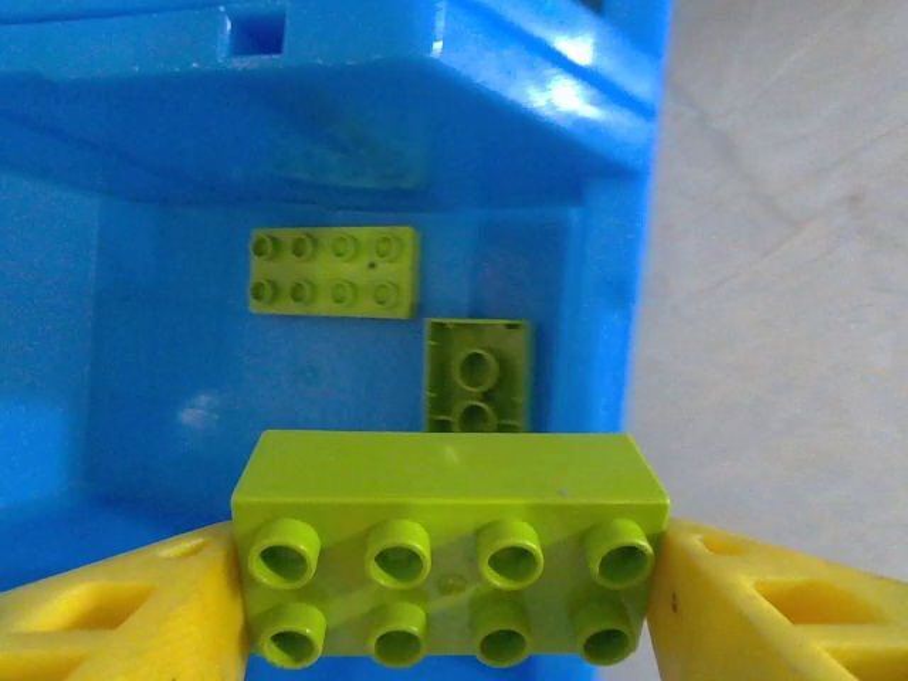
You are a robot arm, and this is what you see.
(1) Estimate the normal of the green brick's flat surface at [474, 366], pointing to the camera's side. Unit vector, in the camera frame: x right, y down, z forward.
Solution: (-0.29, 0.06, -0.95)
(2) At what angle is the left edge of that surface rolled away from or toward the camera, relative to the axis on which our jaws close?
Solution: 18 degrees away
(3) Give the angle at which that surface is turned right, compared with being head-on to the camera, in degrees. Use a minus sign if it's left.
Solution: -15
